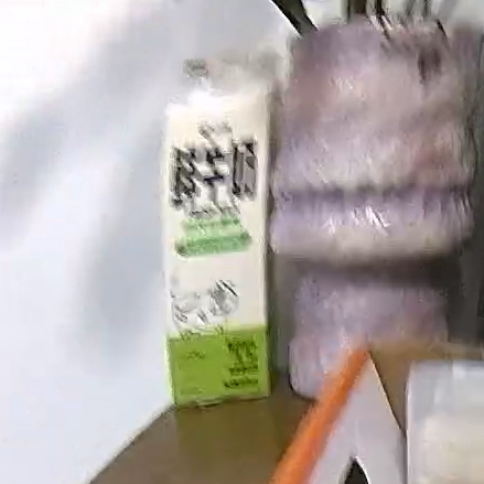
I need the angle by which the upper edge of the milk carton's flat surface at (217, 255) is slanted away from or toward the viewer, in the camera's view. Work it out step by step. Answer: Normal (right, down, forward): (-0.16, 0.12, -0.98)
Result: toward the viewer by 8 degrees
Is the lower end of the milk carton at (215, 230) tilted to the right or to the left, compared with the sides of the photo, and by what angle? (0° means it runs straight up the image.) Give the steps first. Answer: Ends: lower (219, 403); upper (229, 58)
Result: to the left by 2 degrees
